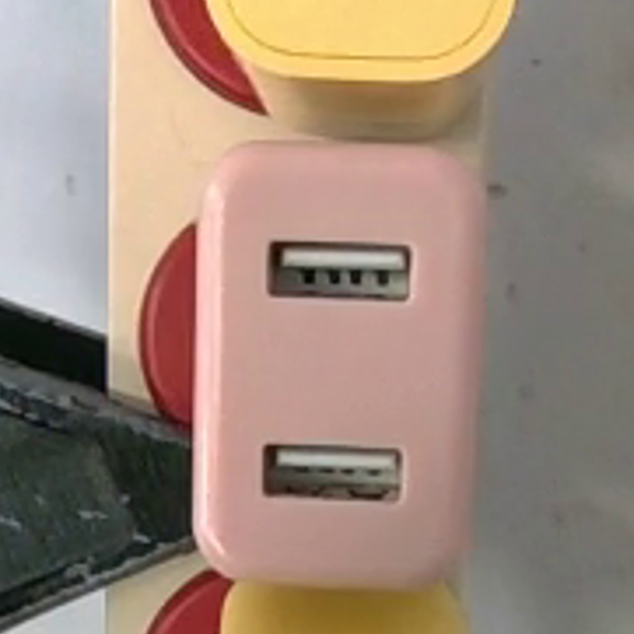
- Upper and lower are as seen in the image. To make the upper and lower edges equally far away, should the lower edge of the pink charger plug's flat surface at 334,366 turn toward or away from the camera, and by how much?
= Turn it toward the camera by 2°
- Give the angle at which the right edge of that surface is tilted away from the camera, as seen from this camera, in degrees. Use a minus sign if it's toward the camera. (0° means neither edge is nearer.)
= -2
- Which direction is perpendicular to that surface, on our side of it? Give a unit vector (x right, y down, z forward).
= [-0.05, 0.00, -1.00]
